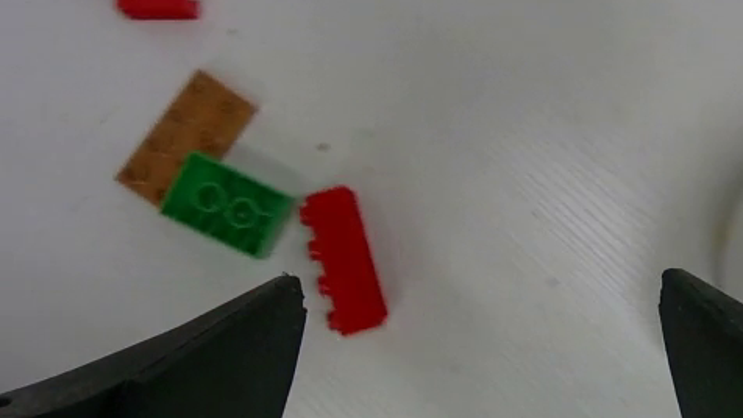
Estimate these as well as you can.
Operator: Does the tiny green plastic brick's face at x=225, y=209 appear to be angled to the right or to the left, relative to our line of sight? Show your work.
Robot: Normal (right, down, forward): (-0.08, -0.06, -1.00)
Result: left
